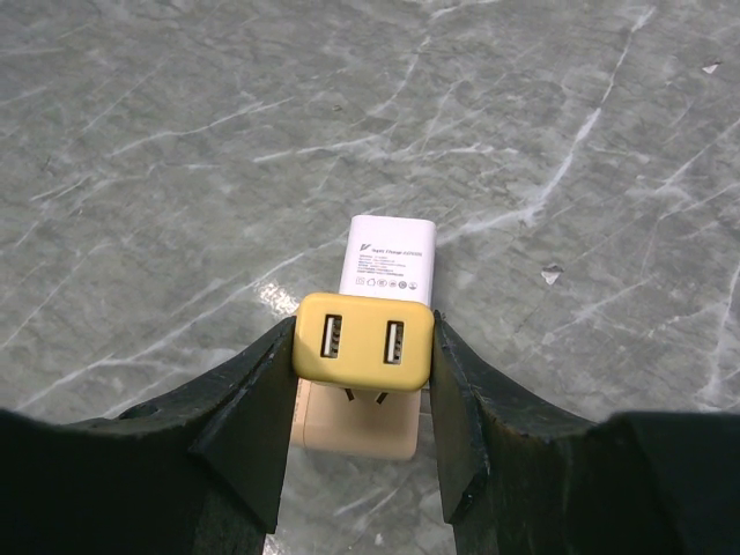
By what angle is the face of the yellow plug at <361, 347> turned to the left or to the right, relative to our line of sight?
To the left by 3°.
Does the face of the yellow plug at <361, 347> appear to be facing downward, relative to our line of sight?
Nope.
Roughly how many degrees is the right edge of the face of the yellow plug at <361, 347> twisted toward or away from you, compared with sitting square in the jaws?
0°.
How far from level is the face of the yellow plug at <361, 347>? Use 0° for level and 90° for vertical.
6°.
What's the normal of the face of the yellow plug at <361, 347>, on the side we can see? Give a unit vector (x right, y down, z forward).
x=-0.03, y=-0.30, z=-0.95
